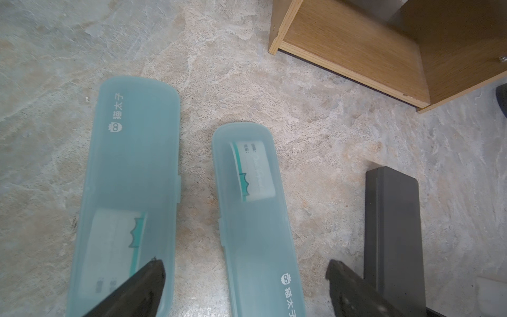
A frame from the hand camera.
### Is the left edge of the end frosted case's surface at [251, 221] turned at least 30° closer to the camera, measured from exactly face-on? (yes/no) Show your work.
Normal (right, down, forward): (0.36, -0.27, -0.89)
Result: No.

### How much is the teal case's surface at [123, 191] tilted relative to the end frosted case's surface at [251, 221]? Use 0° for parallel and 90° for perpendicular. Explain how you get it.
Normal (right, down, forward): (0.34, -0.25, -0.91)
Other normal: (0.36, -0.27, -0.89)
Result: 2°.

